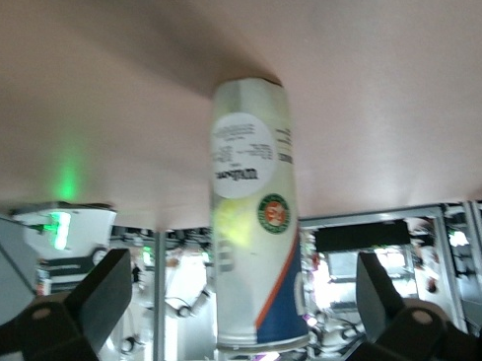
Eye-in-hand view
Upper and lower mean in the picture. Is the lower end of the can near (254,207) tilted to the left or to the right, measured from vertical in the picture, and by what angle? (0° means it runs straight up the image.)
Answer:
to the right by 3°
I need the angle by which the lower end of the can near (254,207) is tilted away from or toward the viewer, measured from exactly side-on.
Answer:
toward the viewer by 5°
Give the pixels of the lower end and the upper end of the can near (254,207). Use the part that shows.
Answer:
(261,352) and (248,78)
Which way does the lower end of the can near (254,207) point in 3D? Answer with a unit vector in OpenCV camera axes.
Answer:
[0.04, 0.99, -0.15]
